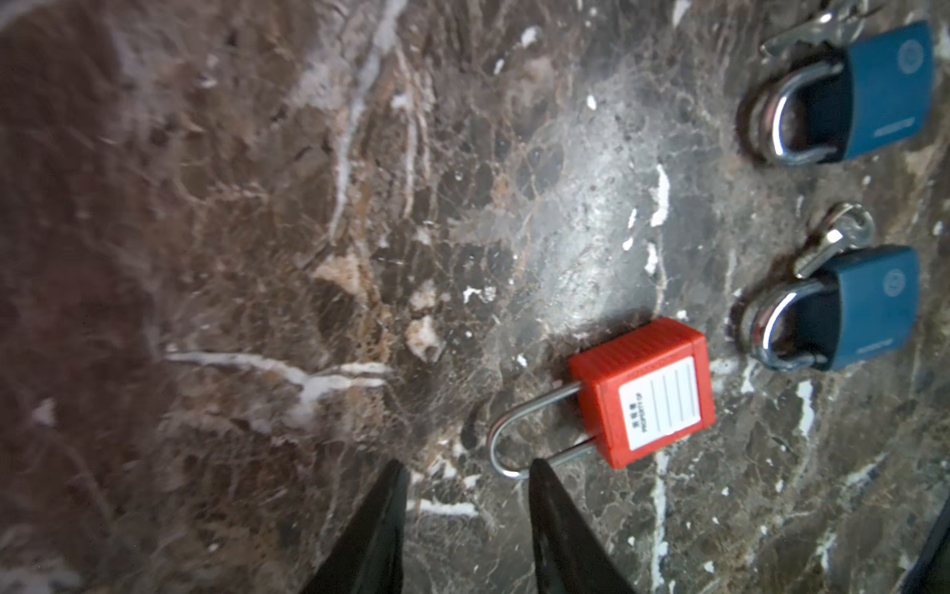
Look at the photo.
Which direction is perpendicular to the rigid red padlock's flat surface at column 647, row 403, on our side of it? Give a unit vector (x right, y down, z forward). x=0.21, y=0.25, z=-0.95
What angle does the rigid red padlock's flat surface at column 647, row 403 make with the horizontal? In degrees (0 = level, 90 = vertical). 1 deg.
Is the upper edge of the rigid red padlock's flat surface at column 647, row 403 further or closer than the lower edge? Closer.
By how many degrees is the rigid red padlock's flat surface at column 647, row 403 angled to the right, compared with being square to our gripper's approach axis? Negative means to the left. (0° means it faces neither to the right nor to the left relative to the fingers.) 10
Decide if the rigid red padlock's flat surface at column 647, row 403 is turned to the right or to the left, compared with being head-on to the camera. To the right.
